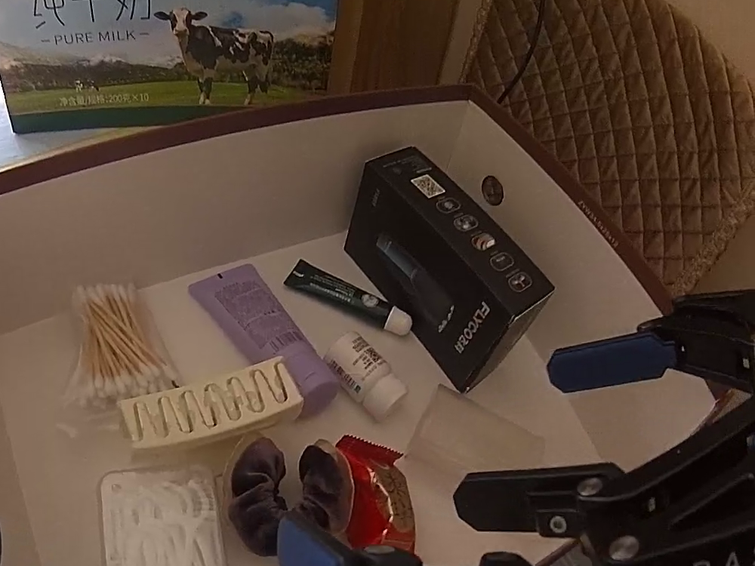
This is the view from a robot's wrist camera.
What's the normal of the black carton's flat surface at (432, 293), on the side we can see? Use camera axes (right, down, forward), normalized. x=-0.75, y=0.34, z=-0.57
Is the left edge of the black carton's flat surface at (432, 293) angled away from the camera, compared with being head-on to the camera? yes
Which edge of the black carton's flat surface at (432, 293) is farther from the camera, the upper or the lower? lower
